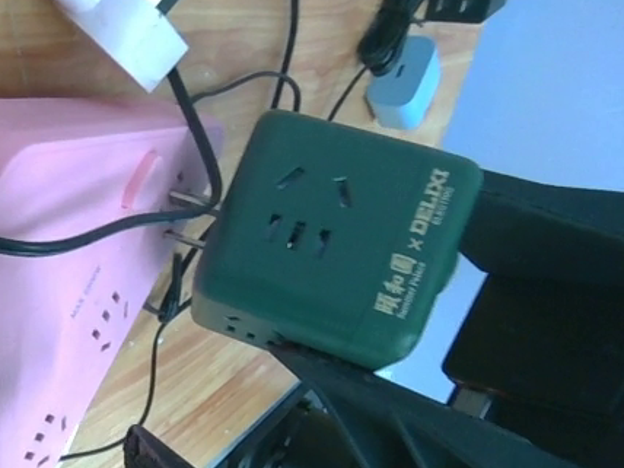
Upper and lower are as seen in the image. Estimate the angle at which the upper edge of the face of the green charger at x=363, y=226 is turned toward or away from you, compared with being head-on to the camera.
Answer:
17 degrees away from me.
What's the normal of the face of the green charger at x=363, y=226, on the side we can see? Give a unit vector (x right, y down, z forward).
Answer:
x=0.13, y=-0.28, z=-0.95
